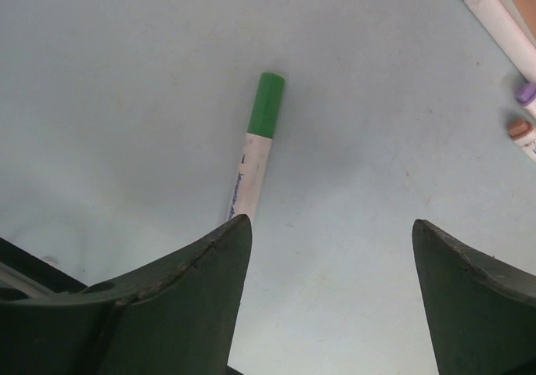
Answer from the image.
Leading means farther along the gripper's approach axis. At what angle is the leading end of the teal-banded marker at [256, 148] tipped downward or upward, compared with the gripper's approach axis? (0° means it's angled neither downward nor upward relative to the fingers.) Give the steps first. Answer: Ends: upper [273, 73]; lower [240, 221]
Axis, lower to upper (right, down, forward): x=0.21, y=-0.94, z=-0.27
Fingers: x=0.12, y=-0.77, z=0.63
Result: Up by 53°.
